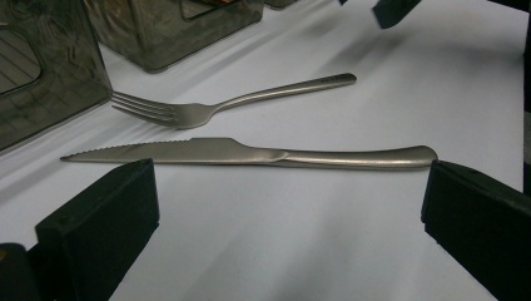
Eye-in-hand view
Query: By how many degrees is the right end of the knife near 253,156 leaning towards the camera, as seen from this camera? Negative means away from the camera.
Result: -5
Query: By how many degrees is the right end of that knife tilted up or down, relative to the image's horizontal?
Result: 2 deg down
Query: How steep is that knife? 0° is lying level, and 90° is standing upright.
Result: 1 deg
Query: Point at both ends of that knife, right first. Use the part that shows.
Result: 436,163 and 61,148
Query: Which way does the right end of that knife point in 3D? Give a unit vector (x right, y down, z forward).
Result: (0.99, 0.04, 0.10)
